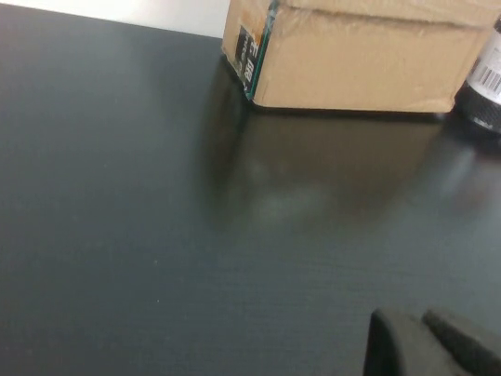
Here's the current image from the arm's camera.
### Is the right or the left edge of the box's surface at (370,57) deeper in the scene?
the right edge

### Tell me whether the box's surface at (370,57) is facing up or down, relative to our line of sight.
down

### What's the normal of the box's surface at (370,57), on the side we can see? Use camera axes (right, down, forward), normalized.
[0.32, 0.66, -0.68]

